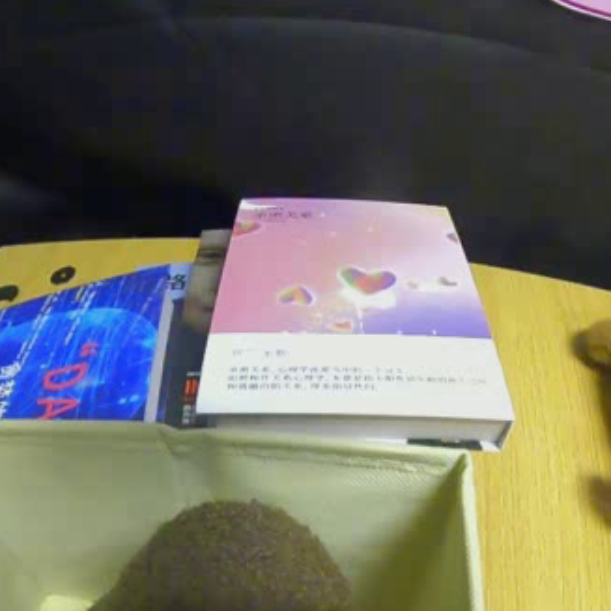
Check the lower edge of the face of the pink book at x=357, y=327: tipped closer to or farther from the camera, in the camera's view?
Closer.
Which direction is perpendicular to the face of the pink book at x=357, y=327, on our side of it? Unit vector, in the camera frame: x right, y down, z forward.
(0.03, -0.79, -0.61)
